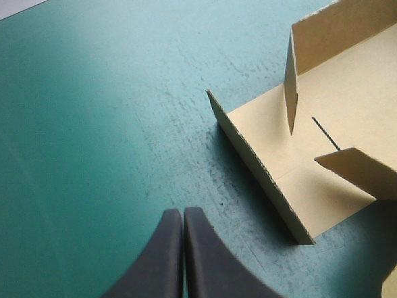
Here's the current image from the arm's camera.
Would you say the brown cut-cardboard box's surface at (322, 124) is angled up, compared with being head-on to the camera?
Yes
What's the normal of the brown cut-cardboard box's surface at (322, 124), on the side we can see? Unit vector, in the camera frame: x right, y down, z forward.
[-0.06, -0.36, -0.93]
